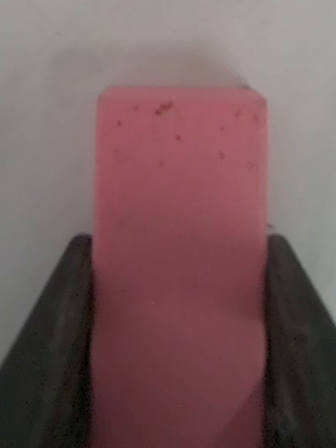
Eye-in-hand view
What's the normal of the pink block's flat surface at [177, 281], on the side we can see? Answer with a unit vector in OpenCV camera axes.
[-0.03, 0.35, -0.94]
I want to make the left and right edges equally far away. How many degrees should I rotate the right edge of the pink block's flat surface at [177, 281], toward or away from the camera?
Turn it away from the camera by 1°.
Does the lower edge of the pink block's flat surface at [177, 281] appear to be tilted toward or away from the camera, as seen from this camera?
Away.
